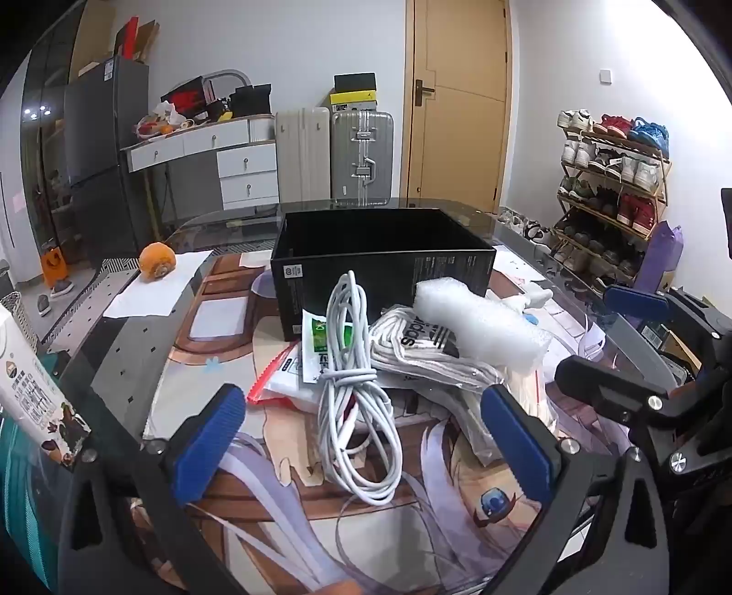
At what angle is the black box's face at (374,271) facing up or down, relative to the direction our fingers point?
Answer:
19 deg down
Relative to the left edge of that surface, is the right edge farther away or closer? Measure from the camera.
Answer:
Farther away
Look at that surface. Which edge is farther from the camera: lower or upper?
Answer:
Lower
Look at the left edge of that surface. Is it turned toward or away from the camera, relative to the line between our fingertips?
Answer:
Toward
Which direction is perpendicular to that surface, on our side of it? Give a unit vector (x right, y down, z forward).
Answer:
(0.20, 0.53, -0.82)
